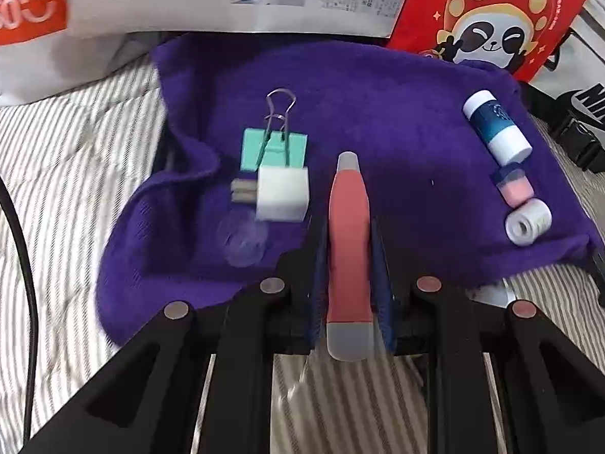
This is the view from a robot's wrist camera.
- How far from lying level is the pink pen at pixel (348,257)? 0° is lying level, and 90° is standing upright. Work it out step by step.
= Ends: upper (346,152); lower (350,361)
Axis, lower to upper (right, down, forward): (0.04, -0.96, 0.28)
Up: (0.16, -0.38, -0.91)
Result: 7°
